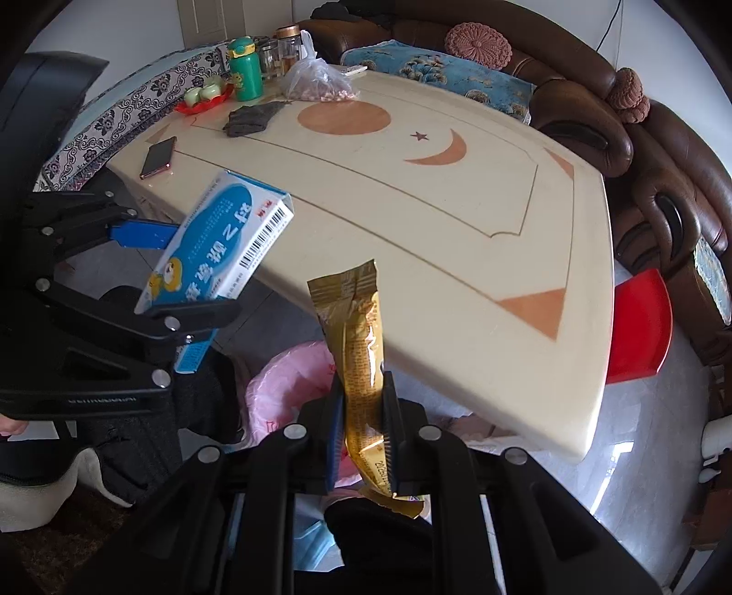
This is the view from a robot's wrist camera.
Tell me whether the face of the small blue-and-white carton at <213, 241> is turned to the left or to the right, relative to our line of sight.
Left
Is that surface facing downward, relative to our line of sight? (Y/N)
N
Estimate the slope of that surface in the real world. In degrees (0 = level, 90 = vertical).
20°
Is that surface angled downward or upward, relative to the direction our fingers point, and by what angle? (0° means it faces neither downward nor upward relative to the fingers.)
23° up
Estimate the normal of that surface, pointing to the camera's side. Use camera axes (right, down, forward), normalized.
[-0.13, -0.18, -0.97]
